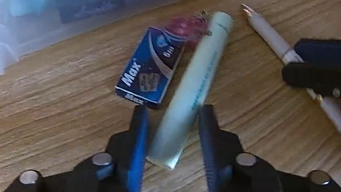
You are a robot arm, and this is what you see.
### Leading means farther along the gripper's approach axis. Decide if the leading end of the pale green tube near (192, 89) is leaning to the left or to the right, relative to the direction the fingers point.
to the right

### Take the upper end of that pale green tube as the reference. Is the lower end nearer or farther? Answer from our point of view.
nearer

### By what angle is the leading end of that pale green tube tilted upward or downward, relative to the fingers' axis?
upward by 38 degrees

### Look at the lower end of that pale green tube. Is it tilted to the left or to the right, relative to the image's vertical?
to the left

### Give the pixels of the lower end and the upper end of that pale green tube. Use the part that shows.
(156, 164) and (226, 13)

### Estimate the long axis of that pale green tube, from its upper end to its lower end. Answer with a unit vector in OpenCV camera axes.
[-0.41, 0.81, -0.41]

